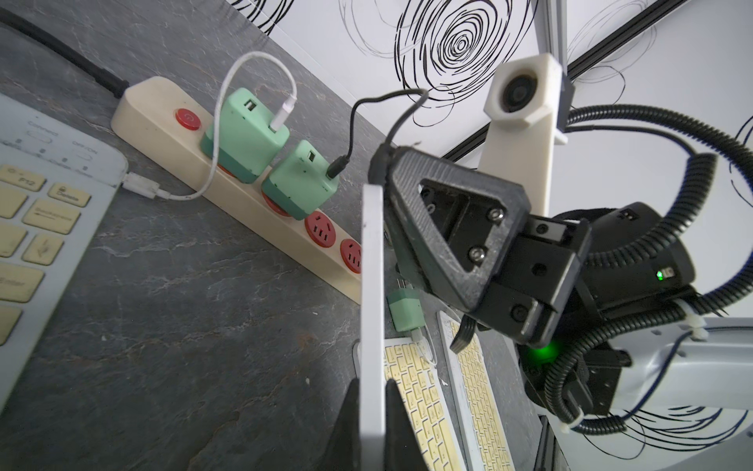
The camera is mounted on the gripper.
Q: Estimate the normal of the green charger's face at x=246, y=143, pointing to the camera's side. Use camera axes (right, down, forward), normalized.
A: [0.01, 0.67, -0.75]
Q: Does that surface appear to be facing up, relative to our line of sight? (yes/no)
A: no
